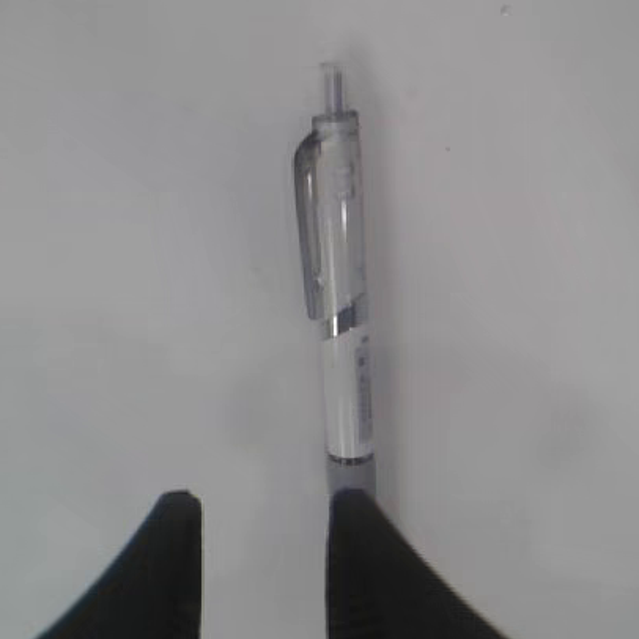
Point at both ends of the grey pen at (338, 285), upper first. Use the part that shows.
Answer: (320, 65) and (355, 495)
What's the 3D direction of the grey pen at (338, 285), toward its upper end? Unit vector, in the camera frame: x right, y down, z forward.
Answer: (-0.09, -0.99, -0.15)
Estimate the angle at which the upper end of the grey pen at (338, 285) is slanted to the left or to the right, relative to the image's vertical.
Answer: Left by 5 deg
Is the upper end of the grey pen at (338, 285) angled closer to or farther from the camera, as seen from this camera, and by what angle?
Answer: Closer by 7 deg
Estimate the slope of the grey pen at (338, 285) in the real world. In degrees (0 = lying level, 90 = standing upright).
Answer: 3 deg
